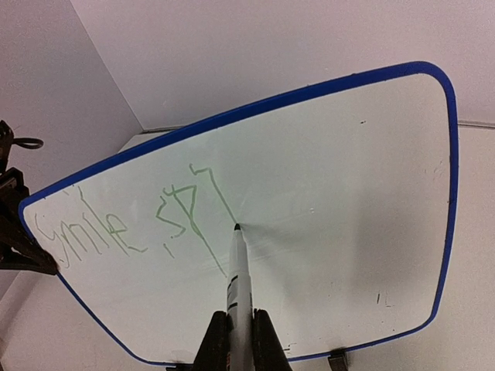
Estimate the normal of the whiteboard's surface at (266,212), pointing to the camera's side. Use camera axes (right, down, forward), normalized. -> [-0.08, 0.44, -0.89]
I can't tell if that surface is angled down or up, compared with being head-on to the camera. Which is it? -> down
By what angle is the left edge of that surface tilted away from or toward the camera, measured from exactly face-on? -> away from the camera by 1°
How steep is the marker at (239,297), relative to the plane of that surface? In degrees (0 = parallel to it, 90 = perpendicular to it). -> 79°
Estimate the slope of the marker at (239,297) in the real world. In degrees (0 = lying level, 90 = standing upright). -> 21°
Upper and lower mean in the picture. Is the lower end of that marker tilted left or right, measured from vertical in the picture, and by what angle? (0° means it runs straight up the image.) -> right by 2°
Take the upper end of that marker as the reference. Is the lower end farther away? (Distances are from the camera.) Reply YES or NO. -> NO
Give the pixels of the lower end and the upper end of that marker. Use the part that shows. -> (242,370) and (237,223)
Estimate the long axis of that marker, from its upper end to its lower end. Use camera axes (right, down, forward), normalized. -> [0.05, 0.32, -0.95]
